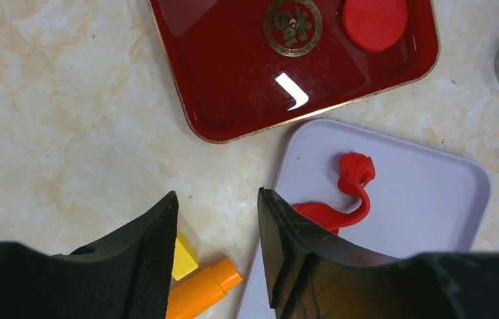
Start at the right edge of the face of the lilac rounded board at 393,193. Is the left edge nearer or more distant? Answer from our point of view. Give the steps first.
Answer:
Normal (right, down, forward): [0.19, 0.12, -0.97]
Result: nearer
